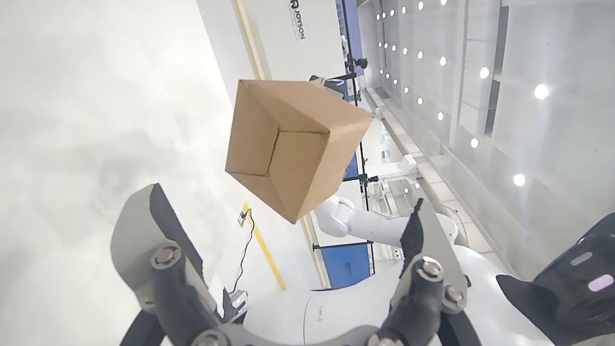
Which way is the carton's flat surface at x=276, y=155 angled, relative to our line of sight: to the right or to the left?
left

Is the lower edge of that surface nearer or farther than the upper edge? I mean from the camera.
farther

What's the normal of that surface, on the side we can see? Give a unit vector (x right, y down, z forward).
x=-0.57, y=0.25, z=-0.78

